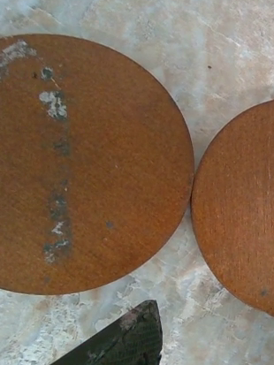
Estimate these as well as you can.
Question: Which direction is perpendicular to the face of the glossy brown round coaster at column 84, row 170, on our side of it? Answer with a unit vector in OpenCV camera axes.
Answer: [-0.10, -0.09, -0.99]

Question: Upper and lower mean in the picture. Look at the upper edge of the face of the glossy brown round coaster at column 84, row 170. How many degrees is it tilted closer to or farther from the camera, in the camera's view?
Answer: 7 deg farther

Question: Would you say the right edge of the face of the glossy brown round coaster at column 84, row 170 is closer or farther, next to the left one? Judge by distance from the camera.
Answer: closer

